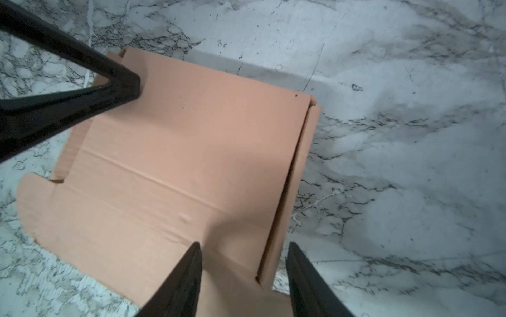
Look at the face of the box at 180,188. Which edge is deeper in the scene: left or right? left
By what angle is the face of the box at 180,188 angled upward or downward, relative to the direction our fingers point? up by 37°
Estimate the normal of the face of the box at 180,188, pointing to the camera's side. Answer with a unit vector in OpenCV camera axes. [-0.09, -0.14, -0.99]
